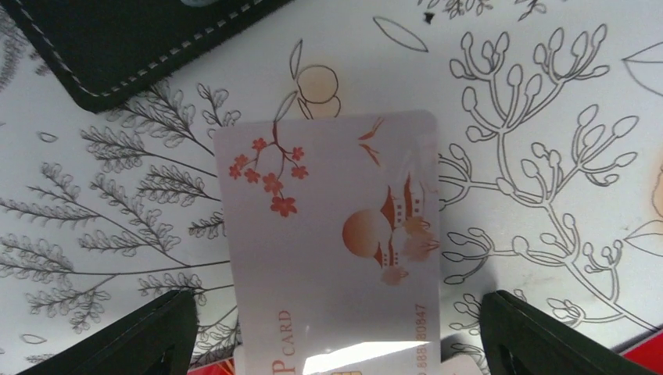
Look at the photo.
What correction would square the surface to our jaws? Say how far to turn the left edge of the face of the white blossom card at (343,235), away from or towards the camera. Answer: 0°.
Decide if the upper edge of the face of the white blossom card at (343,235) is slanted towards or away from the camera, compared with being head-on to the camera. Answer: Towards.
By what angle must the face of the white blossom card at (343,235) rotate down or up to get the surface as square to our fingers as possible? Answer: Turn it down by 12°.
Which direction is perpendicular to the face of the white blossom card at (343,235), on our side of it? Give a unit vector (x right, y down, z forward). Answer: (-0.02, 0.23, -0.97)
